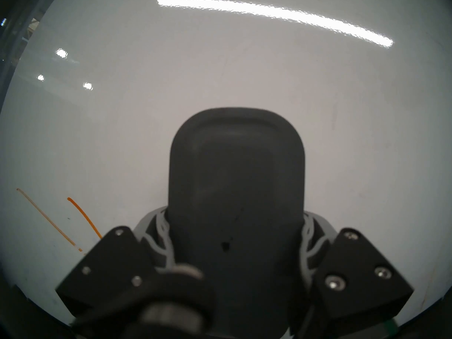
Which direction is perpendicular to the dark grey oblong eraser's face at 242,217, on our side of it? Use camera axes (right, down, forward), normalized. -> x=-0.02, y=0.06, z=-1.00
